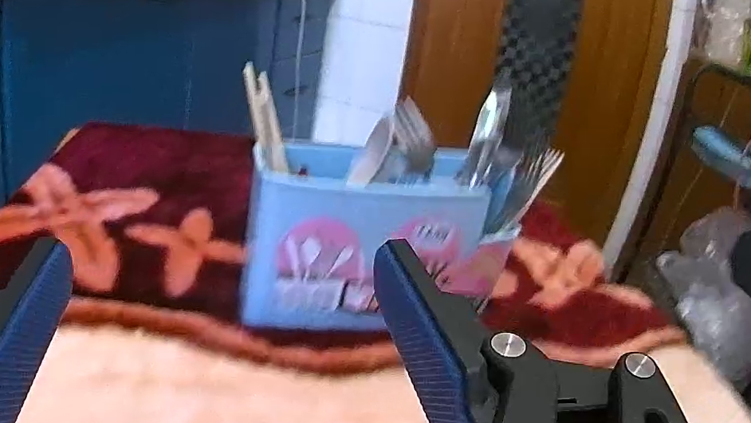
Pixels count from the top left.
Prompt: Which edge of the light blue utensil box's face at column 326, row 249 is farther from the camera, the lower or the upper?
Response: the lower edge

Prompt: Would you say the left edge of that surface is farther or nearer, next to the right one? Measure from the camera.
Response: nearer

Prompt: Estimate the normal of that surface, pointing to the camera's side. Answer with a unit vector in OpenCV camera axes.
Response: (0.22, 0.47, -0.85)

